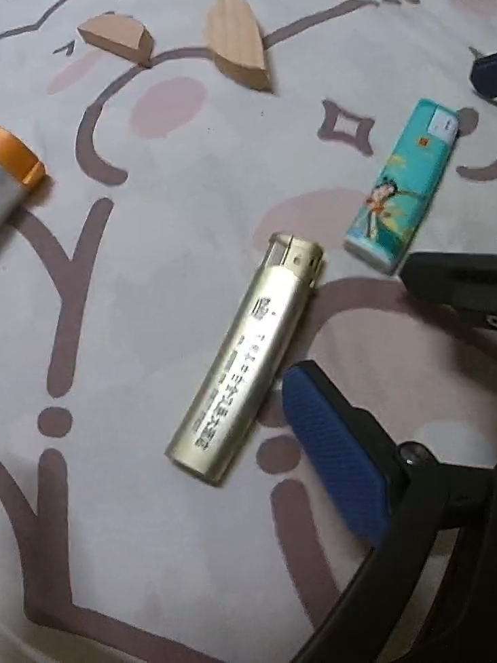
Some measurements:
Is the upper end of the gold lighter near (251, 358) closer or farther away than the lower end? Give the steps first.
Ends: upper (300, 235); lower (191, 475)
Axis, lower to upper (right, down, forward): [0.39, -0.90, 0.20]
Result: farther away
